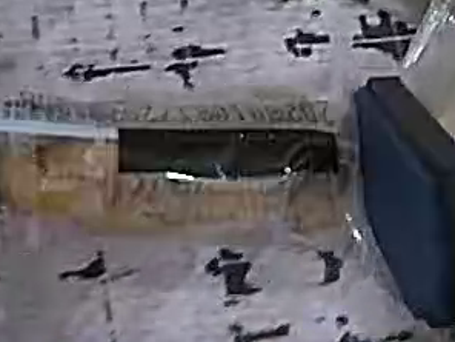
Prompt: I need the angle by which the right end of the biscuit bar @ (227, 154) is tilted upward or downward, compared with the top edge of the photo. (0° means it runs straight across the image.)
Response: 2° downward

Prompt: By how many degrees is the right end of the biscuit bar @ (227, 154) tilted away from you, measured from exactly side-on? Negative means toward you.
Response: 8

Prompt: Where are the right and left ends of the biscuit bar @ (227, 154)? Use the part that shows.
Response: (339, 156) and (115, 150)

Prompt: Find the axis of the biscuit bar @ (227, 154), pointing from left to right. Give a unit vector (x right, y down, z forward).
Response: x=0.99, y=0.03, z=0.14

